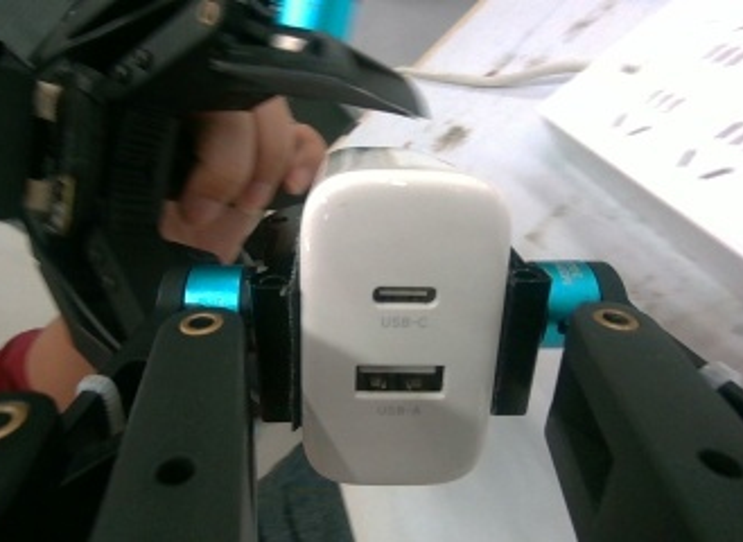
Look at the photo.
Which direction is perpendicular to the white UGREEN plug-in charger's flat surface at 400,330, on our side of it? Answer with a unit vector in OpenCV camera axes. (0.06, 0.28, -0.96)
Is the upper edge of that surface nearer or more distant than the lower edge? nearer
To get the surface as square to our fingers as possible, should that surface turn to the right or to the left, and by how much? 0 degrees
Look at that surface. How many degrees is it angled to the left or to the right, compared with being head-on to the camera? 7 degrees right
